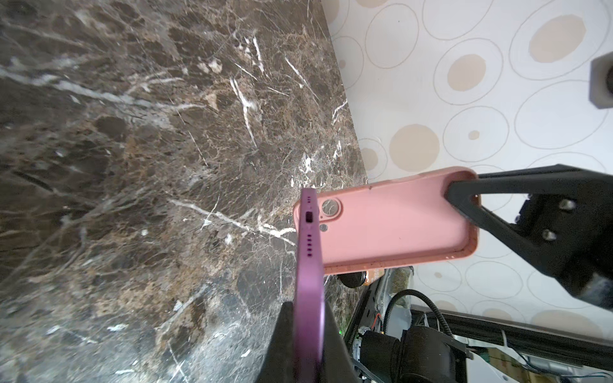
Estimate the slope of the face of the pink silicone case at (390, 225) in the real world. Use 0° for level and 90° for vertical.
61°
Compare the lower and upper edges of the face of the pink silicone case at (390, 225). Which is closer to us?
Upper
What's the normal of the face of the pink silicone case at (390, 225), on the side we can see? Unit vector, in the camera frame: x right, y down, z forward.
x=-0.05, y=0.36, z=-0.93
